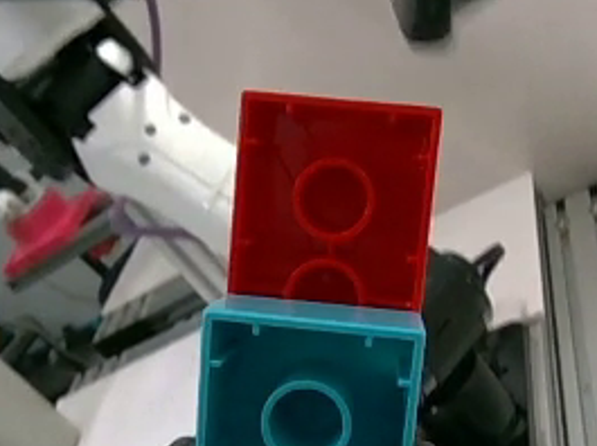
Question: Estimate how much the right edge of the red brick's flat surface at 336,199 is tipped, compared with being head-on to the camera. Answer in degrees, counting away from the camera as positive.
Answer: -5

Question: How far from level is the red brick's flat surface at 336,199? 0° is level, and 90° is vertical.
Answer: 64°

